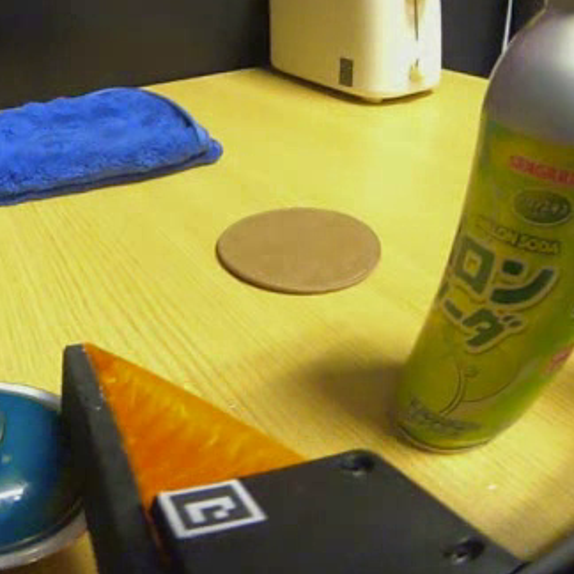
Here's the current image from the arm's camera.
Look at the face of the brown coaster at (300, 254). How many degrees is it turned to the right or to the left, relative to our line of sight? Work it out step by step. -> Normal (right, down, forward): [0.06, -0.82, -0.57]
Result: To the right by 5°.
